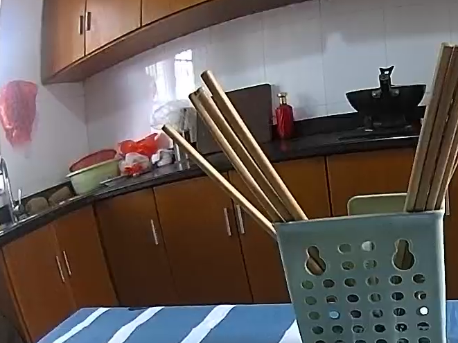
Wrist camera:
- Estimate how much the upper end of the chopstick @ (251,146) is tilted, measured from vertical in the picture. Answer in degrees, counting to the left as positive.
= 34
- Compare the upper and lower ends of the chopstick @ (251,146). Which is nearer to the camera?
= upper
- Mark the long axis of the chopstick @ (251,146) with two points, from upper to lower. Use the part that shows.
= (203,71) and (303,221)
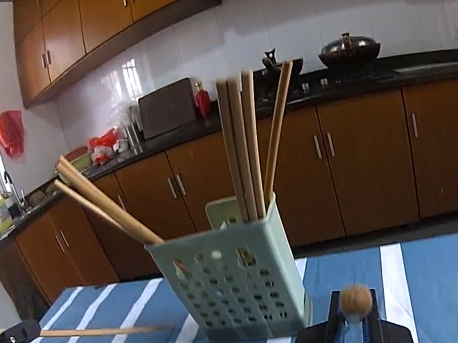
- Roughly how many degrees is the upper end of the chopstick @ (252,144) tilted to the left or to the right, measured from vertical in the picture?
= 6° left
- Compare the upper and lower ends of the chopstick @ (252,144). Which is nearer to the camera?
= upper
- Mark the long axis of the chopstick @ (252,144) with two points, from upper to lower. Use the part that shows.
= (246,70) and (262,219)
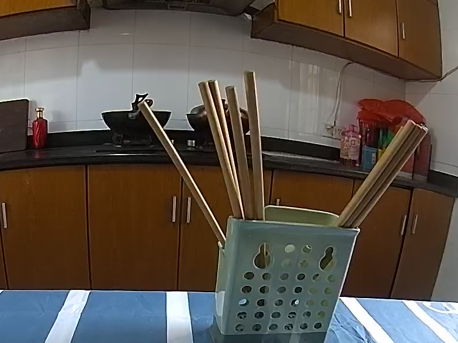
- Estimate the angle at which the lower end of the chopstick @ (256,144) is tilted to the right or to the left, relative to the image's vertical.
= 4° right
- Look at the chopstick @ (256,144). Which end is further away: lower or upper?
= lower
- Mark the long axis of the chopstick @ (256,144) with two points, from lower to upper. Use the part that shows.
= (259,219) and (249,70)
